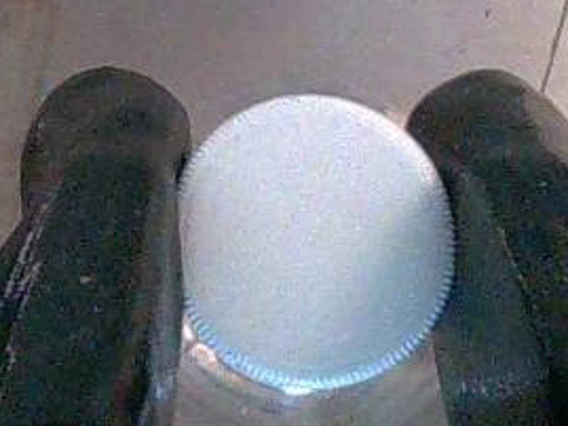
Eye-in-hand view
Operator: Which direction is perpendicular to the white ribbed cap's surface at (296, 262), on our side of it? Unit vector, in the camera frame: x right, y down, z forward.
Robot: x=0.02, y=-0.05, z=-1.00
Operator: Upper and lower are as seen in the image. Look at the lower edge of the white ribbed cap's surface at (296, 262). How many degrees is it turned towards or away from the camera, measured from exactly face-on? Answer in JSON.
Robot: {"direction": "none", "degrees": 0}
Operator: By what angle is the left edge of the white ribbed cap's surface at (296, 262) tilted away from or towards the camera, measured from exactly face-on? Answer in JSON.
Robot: {"direction": "towards", "degrees": 2}
